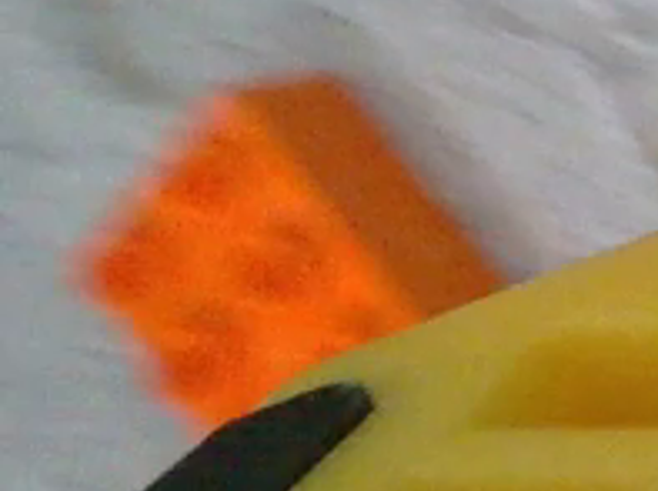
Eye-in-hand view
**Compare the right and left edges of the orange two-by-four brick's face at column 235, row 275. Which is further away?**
the left edge

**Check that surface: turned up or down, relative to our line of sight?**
down

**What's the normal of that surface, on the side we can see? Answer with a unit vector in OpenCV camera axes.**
[-0.66, 0.17, -0.73]

